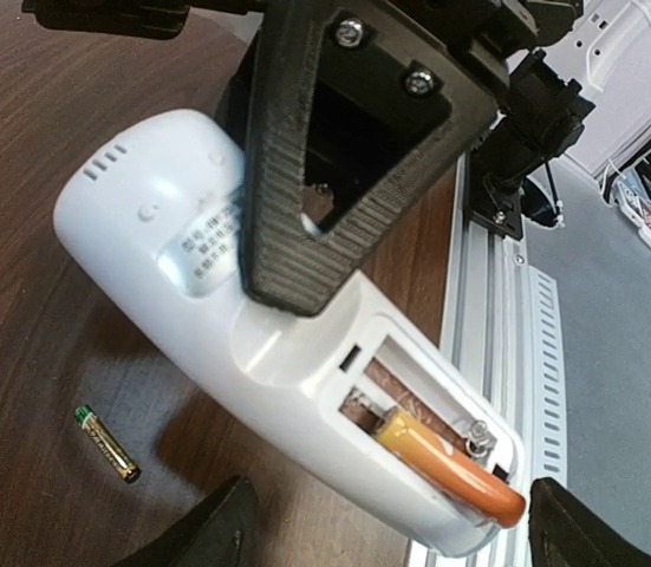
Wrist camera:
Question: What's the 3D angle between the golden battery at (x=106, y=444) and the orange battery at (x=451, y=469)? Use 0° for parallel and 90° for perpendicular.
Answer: 5°

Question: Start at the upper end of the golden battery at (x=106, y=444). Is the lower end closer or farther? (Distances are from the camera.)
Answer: Closer

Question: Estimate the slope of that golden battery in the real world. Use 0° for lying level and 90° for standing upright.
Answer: 2°

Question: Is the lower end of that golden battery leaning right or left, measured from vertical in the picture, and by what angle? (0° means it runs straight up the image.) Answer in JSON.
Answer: {"direction": "right", "degrees": 39}

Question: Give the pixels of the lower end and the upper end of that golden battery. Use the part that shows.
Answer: (x=136, y=479) and (x=78, y=407)

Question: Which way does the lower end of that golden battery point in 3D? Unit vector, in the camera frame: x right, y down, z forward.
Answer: (0.70, 0.69, -0.15)

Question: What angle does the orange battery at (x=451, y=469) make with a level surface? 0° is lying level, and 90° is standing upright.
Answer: 0°

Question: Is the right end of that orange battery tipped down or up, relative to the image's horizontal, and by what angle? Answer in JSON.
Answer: {"direction": "down", "degrees": 36}

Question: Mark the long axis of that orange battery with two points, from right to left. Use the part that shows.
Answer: (x=520, y=517) and (x=383, y=419)

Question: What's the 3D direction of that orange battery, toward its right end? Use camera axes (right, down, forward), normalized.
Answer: (0.76, 0.64, -0.12)

